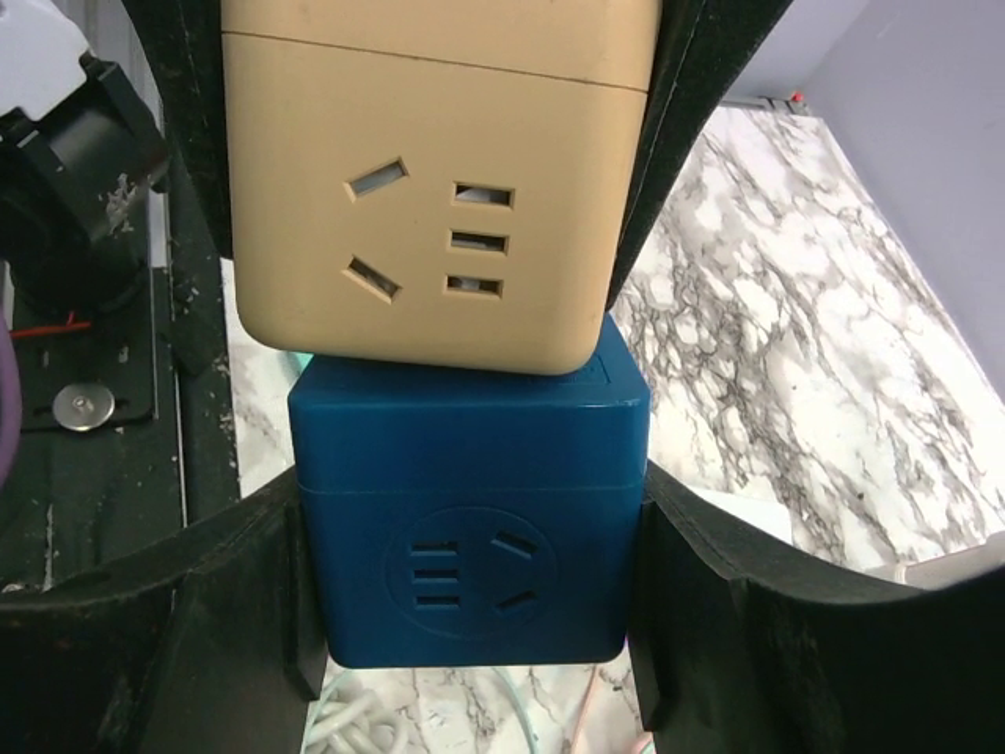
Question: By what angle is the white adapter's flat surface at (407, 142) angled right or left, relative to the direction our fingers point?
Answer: 4 degrees right

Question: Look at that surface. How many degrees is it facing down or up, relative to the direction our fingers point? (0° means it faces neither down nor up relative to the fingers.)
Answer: 25 degrees up

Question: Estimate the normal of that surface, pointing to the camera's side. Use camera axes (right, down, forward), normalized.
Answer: (0.05, 0.42, -0.91)

